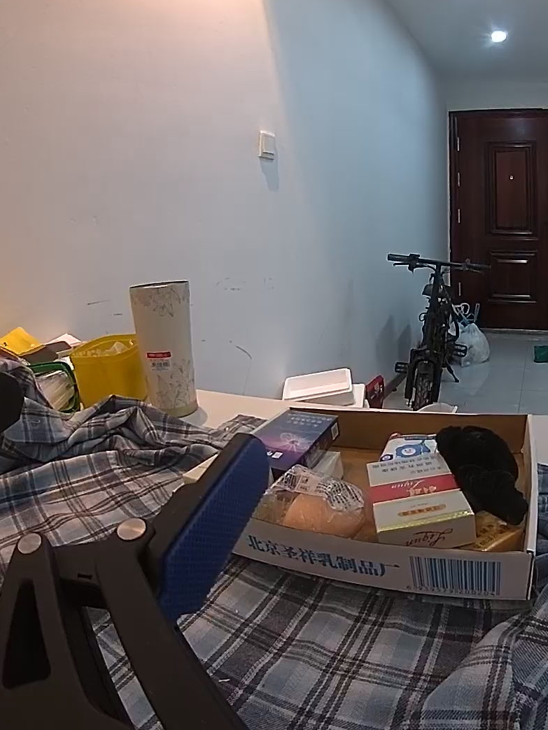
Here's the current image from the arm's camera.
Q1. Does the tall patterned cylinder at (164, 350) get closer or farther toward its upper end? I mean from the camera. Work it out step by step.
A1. Ends: upper (158, 281); lower (173, 418)
Axis, lower to upper (right, down, forward): (-0.06, -0.96, -0.27)
Result: Closer

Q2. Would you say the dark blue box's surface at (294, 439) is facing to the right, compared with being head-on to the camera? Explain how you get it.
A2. Normal (right, down, forward): (-0.10, -0.94, -0.33)
Result: No

